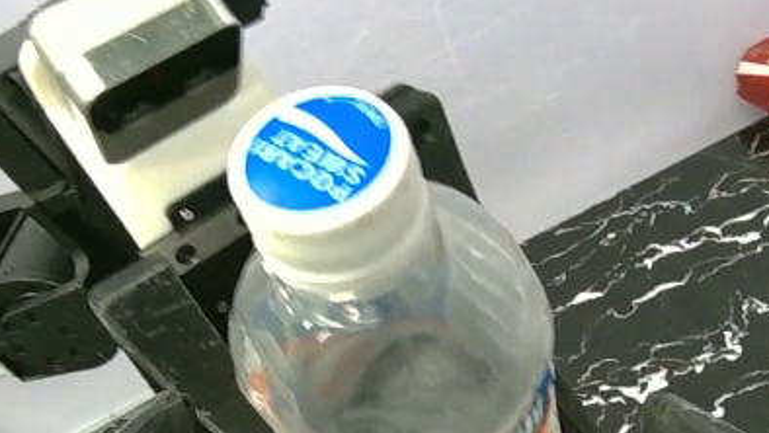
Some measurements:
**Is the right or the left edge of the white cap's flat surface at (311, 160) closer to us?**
The right edge.

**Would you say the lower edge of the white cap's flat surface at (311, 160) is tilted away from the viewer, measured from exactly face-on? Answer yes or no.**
No.

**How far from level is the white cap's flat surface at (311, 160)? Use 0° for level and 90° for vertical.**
23°.

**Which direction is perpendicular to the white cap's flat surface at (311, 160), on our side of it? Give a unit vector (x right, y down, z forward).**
[-0.16, -0.50, -0.85]

